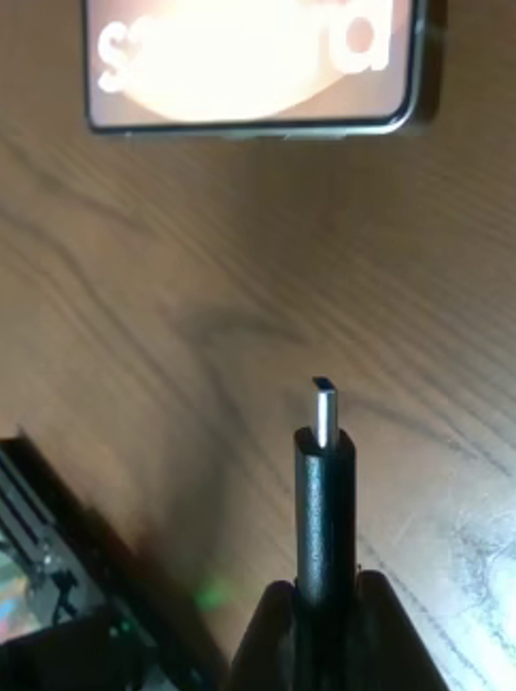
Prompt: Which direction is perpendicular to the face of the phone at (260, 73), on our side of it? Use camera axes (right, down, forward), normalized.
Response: [-0.65, 0.15, -0.74]

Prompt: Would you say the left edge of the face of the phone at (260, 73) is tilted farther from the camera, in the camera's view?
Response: Yes

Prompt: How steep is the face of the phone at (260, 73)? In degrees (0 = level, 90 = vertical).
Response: 11 degrees

